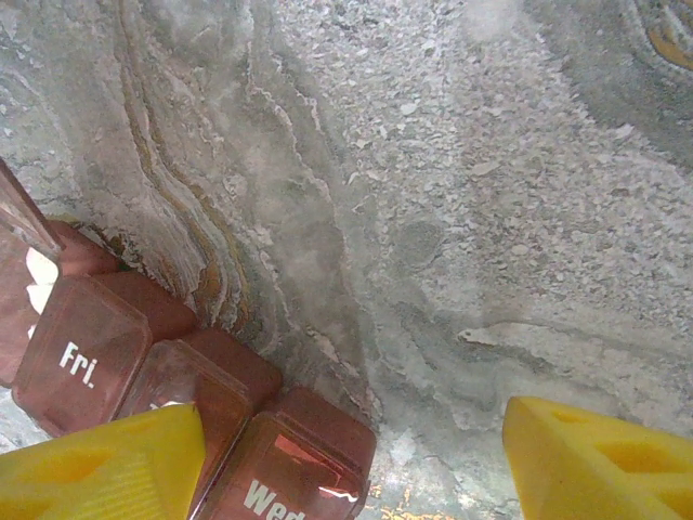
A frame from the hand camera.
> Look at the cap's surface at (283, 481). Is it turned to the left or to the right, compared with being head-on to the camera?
Left
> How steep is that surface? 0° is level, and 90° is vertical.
1°
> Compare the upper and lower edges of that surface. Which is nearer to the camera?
Upper
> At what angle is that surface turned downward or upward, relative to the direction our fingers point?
21° up
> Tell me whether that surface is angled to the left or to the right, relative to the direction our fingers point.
Left
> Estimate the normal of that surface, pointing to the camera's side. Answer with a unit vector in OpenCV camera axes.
(-0.22, 0.08, -0.97)
